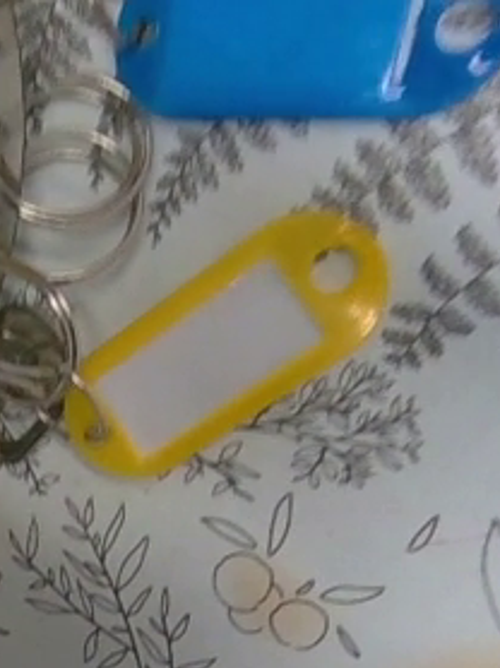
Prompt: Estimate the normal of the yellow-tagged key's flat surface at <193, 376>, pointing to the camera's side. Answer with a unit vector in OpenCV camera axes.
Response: (0.05, 0.01, -1.00)

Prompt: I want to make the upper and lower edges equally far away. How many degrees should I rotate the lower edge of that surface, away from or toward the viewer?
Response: Turn it toward the viewer by 2°

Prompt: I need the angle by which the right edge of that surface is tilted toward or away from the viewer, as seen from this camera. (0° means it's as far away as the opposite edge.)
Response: 0°

